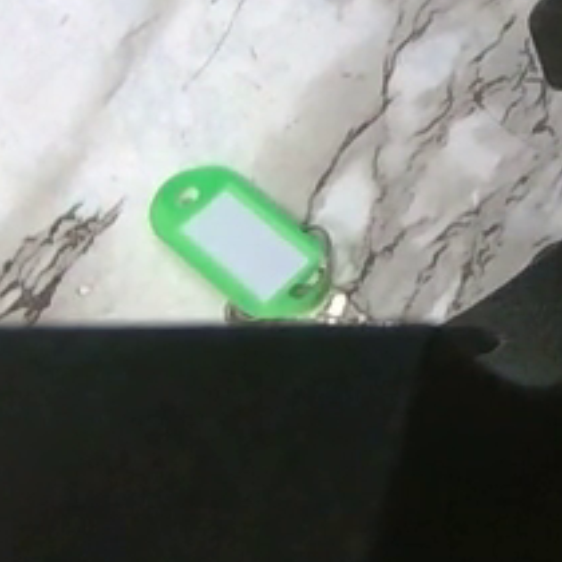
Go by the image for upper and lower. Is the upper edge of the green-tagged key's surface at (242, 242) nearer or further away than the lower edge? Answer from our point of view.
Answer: Further away
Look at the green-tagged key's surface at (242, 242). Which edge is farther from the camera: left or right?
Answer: Left
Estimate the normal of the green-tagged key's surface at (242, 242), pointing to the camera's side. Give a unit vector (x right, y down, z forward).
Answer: (-0.23, -0.34, -0.91)
